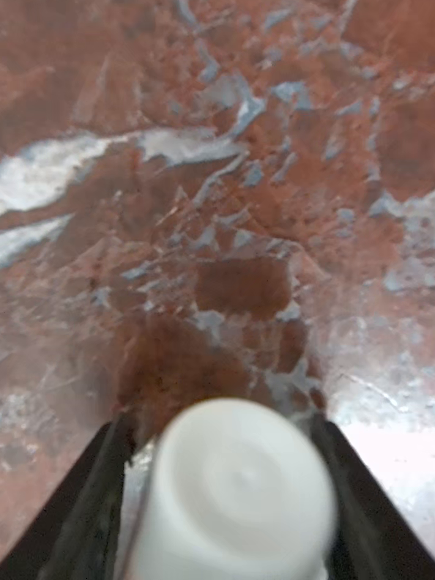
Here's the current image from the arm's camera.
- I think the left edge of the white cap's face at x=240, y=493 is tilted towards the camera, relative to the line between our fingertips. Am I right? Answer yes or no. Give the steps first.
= Normal (right, down, forward): [0.17, -0.68, -0.72]
Line between the fingertips: [1.00, -0.01, 0.00]
Result: Yes.
